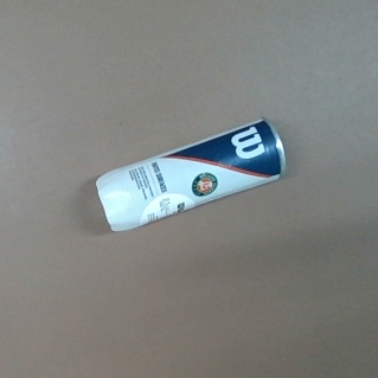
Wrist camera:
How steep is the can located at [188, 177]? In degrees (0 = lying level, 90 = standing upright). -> 0°
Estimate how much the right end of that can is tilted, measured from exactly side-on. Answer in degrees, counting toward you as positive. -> -9
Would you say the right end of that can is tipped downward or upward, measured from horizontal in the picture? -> up
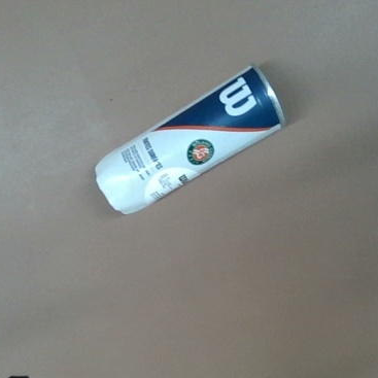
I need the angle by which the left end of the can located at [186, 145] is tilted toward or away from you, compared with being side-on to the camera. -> 3° away
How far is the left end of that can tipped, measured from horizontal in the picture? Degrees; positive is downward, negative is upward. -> 32
